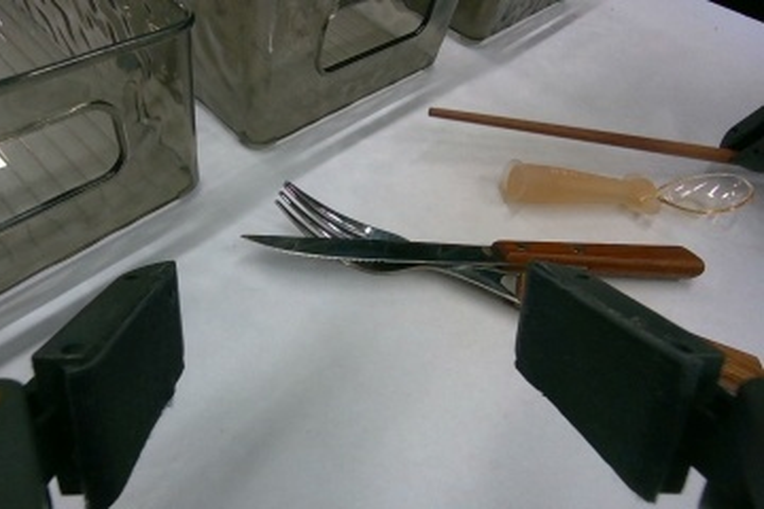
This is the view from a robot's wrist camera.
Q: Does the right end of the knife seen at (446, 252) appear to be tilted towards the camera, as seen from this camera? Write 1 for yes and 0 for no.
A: 0
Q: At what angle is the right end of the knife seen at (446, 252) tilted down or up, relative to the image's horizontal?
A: down by 2 deg
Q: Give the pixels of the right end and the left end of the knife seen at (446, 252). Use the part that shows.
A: (704, 261) and (244, 245)
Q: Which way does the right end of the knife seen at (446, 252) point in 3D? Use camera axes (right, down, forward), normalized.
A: x=0.96, y=0.03, z=0.28
